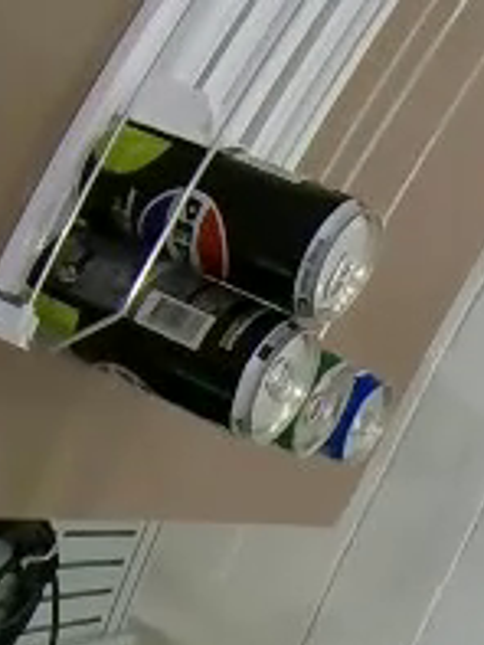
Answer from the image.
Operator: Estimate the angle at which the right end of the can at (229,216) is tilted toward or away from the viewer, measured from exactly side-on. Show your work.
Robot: Ends: right (368,275); left (89,162)
Axis, left to right (right, down, forward): x=0.84, y=0.39, z=-0.39
Result: Toward by 26 degrees.
